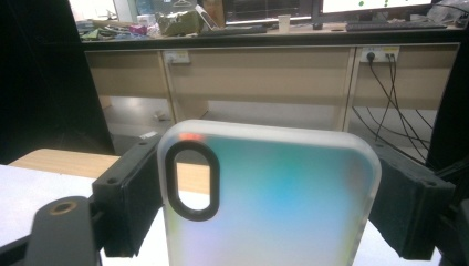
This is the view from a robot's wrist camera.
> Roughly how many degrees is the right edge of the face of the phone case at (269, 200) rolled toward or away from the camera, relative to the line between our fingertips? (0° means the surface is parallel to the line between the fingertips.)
6 degrees toward
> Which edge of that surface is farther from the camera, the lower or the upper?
lower
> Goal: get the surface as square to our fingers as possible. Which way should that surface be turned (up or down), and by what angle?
turn it 2 degrees up
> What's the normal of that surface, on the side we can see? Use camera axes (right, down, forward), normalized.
[-0.10, 0.34, -0.94]
